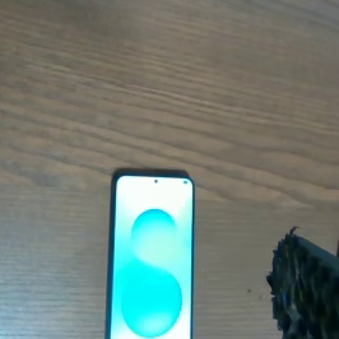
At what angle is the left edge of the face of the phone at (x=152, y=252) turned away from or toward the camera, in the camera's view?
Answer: Toward by 27 degrees
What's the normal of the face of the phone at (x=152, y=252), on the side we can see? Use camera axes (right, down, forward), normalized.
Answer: [0.48, -0.02, -0.88]
